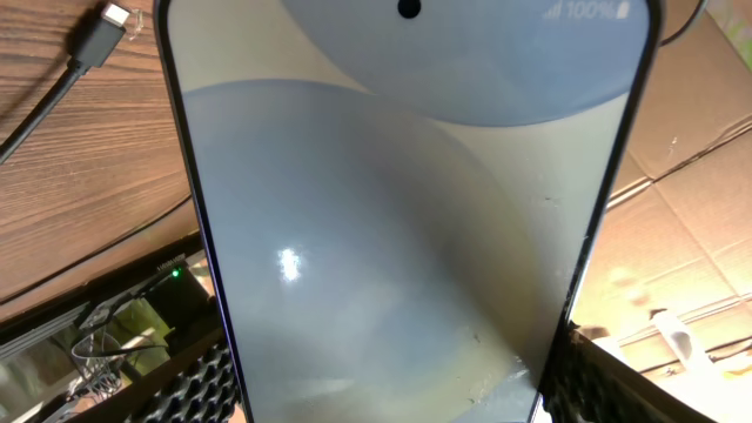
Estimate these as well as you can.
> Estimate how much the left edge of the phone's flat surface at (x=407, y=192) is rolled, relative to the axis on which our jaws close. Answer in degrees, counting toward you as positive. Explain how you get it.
Normal (right, down, forward): x=-0.04, y=0.44, z=-0.90
Line between the fingertips: x=1.00, y=0.01, z=0.00
Result: -2
